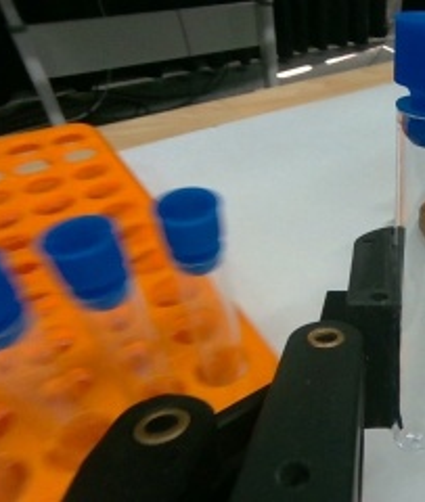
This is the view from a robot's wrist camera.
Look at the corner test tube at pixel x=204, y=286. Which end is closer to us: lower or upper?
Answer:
upper
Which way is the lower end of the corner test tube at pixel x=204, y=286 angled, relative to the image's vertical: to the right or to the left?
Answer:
right
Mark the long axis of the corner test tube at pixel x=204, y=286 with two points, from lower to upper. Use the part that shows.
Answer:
x=228, y=383 and x=180, y=189
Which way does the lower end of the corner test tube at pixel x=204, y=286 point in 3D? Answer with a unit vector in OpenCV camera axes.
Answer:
x=0.15, y=0.76, z=0.63
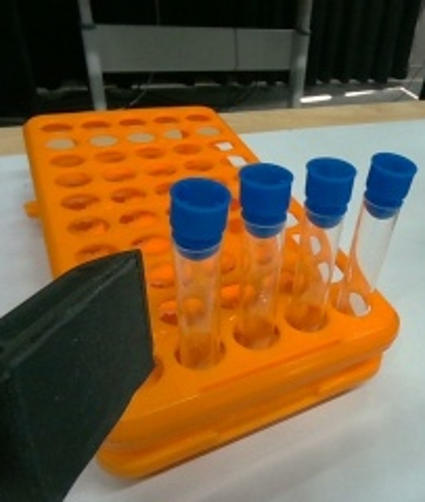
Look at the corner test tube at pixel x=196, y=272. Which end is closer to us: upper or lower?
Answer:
upper
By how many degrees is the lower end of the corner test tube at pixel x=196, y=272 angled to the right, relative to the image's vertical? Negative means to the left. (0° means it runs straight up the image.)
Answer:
0
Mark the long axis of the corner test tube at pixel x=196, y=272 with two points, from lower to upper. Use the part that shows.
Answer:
x=196, y=367 and x=196, y=178
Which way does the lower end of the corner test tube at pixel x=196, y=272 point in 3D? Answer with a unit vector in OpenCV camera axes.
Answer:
x=-0.02, y=0.74, z=0.67
